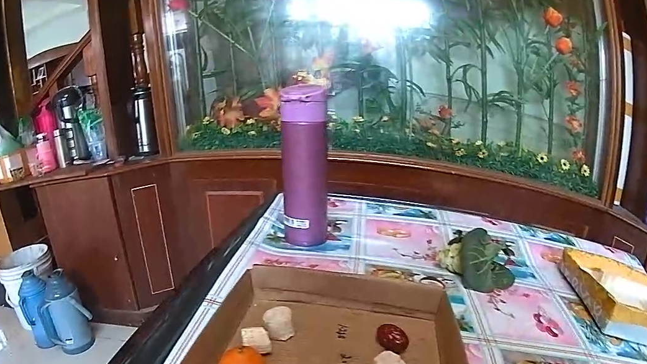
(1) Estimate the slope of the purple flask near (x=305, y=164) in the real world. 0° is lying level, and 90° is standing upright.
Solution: 89°
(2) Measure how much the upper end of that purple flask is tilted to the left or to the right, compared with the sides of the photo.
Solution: left by 1°
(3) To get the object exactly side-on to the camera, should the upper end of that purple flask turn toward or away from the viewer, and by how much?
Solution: turn it away from the viewer by 11°
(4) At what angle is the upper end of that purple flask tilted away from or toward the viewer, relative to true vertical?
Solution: 0°
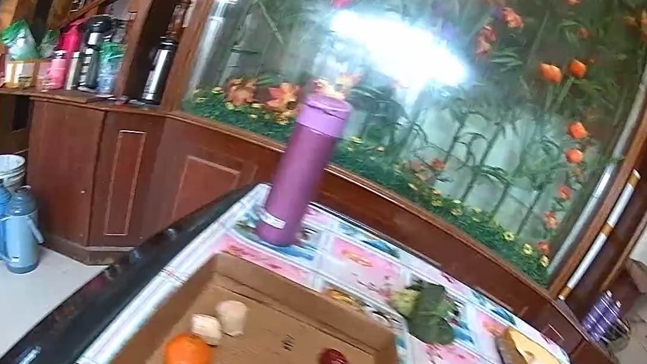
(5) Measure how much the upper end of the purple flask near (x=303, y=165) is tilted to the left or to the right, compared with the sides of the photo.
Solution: right by 22°
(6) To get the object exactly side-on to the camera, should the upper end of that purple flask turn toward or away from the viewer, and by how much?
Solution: turn it away from the viewer by 12°
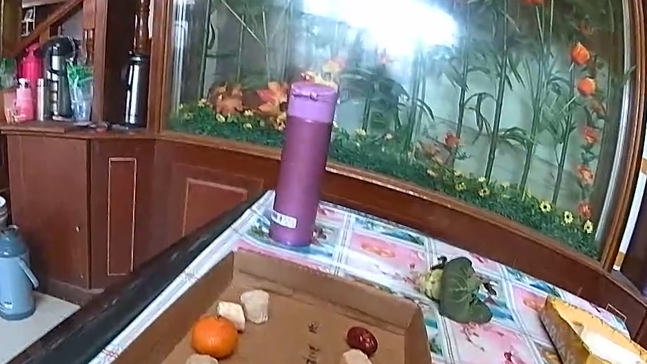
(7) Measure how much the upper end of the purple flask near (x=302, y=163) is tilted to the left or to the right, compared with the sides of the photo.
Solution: right by 10°
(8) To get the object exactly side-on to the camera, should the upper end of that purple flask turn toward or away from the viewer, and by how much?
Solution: turn it away from the viewer by 10°
